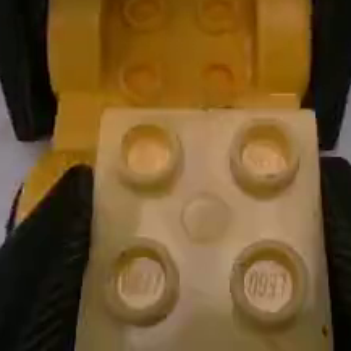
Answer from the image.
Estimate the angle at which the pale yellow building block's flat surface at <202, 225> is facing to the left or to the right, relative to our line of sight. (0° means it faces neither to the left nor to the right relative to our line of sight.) Left by 2°.
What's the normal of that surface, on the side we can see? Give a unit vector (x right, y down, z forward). [-0.07, -0.18, -0.98]
